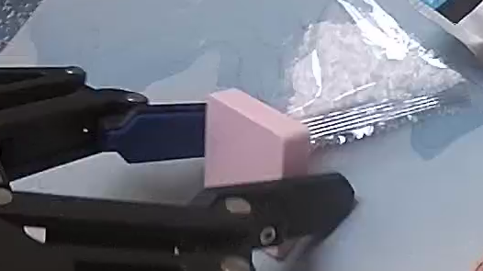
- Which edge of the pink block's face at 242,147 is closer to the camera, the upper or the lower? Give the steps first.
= Normal (right, down, forward): (-0.77, 0.09, -0.63)
Result: Upper.
